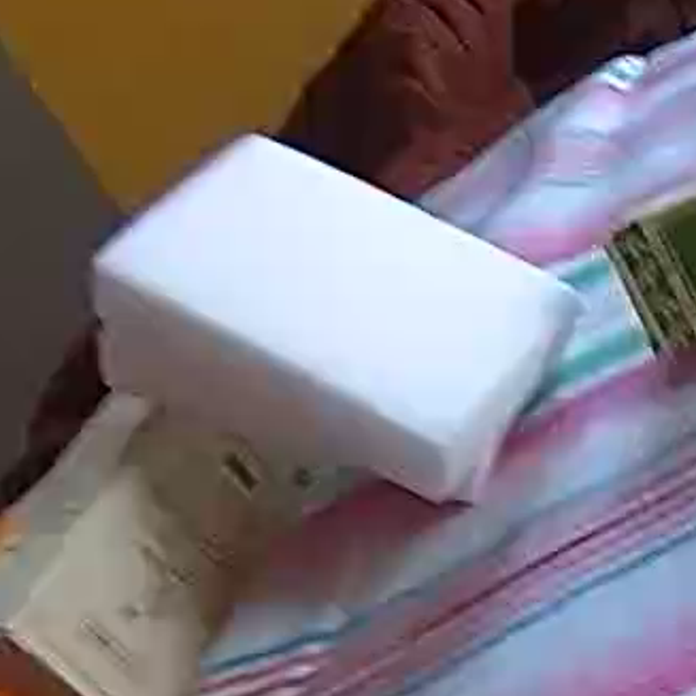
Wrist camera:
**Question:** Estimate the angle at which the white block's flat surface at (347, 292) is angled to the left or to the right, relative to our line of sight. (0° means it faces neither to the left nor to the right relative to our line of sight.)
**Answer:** to the right by 4 deg

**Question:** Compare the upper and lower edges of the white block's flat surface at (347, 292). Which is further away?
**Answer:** the upper edge

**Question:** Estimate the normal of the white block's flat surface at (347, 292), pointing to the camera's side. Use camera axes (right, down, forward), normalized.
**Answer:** [0.04, -0.69, -0.73]

